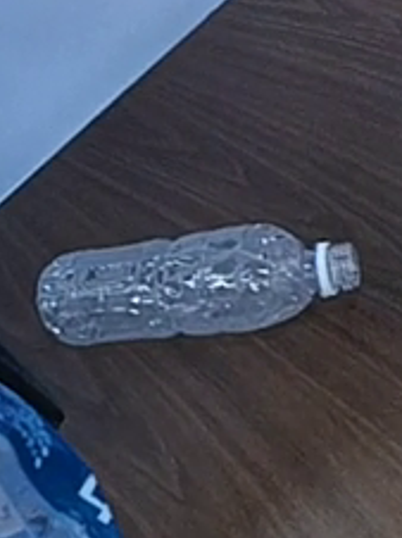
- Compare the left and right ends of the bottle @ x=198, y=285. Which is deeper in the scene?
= Left.
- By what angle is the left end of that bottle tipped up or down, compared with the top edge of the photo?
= 7° down.
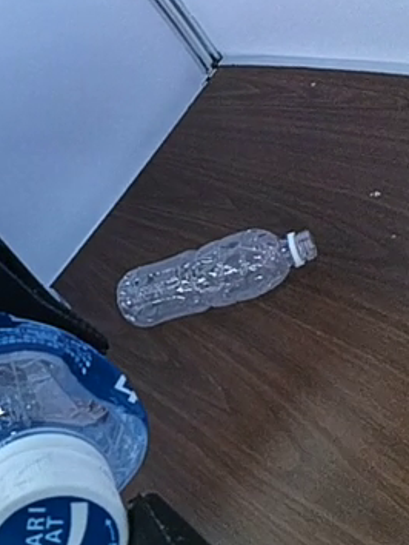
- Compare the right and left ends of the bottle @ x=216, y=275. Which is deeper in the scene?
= Left.
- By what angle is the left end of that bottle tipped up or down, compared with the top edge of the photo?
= 17° down.
